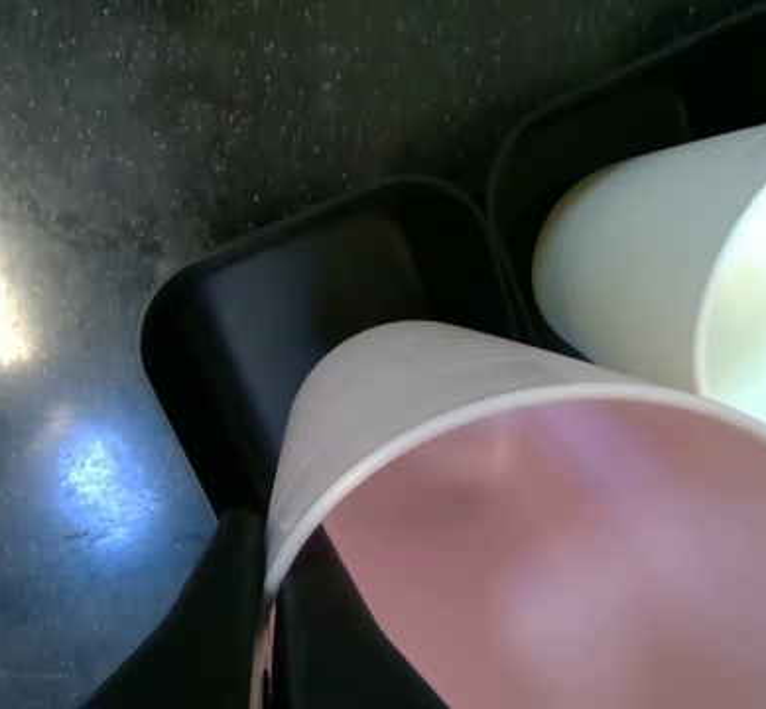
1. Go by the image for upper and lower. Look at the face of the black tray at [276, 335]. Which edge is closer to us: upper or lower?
the upper edge
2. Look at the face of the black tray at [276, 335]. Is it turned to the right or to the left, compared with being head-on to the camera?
to the right
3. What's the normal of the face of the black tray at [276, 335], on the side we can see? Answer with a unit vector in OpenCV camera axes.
x=0.30, y=0.23, z=-0.93
